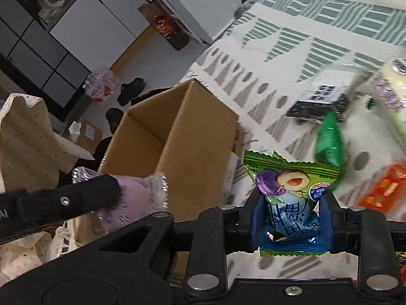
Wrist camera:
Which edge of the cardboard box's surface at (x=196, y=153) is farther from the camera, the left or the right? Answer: the right edge
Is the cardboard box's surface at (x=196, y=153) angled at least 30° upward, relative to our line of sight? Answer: no
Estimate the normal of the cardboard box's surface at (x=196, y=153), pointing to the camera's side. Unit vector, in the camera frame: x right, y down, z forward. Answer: [0.58, -0.20, -0.79]
